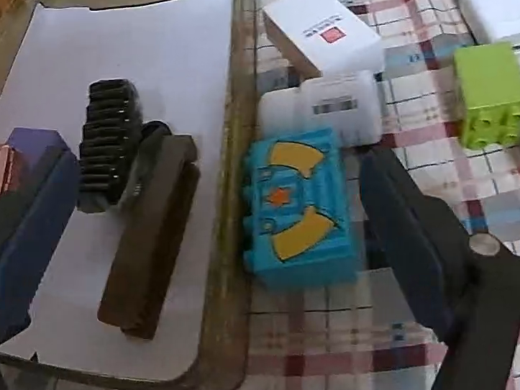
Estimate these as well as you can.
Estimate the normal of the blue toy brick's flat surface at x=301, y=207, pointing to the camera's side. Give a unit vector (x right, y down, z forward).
x=-0.25, y=-0.47, z=-0.85
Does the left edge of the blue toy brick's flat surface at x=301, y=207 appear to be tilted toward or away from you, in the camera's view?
away
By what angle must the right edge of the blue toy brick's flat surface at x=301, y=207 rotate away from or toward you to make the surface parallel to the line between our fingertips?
turn it 19 deg away from me
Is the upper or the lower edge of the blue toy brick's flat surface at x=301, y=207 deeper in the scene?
upper
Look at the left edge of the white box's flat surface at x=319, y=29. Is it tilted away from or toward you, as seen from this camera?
away
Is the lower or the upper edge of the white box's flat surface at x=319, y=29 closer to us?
lower
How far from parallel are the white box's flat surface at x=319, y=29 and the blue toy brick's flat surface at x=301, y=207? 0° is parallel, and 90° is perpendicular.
1 deg
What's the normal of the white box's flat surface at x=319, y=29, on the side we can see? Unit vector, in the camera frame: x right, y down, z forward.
x=-0.26, y=-0.48, z=-0.84
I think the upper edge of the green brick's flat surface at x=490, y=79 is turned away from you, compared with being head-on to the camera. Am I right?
yes
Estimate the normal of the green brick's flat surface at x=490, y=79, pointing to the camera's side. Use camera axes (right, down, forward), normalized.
x=-0.27, y=-0.46, z=-0.85
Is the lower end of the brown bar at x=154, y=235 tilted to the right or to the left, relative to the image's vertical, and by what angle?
19 deg left
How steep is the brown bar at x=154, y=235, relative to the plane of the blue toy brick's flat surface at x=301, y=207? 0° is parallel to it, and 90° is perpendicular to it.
2 deg
